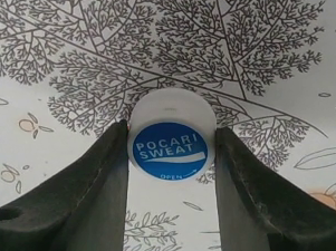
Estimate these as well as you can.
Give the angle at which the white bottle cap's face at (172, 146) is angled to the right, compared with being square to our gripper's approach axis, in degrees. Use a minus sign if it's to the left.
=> 3
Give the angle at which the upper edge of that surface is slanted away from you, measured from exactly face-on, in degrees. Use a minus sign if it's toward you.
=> -33
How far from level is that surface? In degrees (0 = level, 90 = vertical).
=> 9 degrees.
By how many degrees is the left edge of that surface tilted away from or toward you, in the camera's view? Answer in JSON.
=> {"direction": "toward", "degrees": 2}
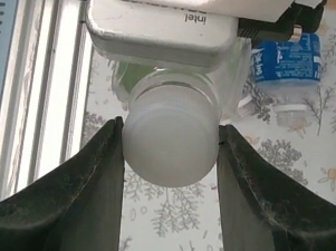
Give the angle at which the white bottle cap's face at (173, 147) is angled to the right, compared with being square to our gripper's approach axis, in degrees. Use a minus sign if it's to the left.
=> -2
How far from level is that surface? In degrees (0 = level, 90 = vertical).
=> 33 degrees.
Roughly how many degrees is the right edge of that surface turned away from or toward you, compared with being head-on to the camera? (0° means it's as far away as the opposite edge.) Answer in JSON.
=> {"direction": "toward", "degrees": 3}
